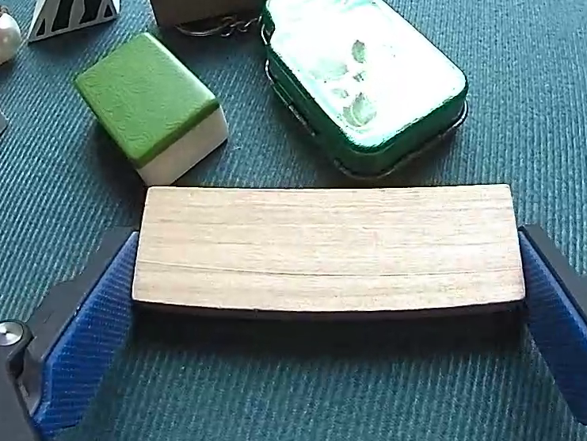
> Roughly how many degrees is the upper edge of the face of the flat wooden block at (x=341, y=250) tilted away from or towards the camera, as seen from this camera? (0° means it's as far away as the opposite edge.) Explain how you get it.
Normal (right, down, forward): (-0.08, -0.37, -0.92)
Result: 18° away
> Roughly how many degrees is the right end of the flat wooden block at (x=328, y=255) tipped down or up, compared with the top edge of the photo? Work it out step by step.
Ends: right (x=524, y=250); left (x=133, y=241)
Result: 1° down
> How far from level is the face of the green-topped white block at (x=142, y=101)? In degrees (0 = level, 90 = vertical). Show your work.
Normal (right, down, forward): (-0.10, -0.35, -0.93)
Up: (-0.08, -0.39, -0.92)
Result: 3°
